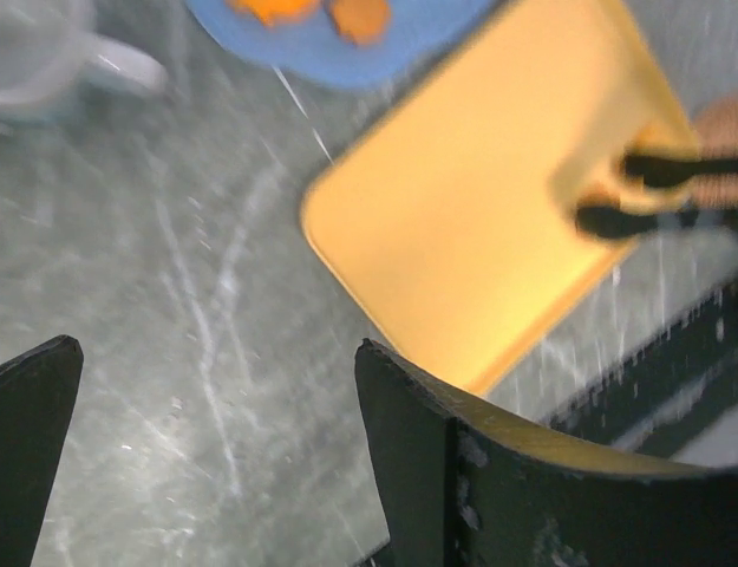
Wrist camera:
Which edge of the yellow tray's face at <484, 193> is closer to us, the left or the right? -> The left edge.
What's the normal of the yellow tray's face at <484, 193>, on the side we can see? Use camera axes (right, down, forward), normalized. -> (0.43, 0.13, -0.89)
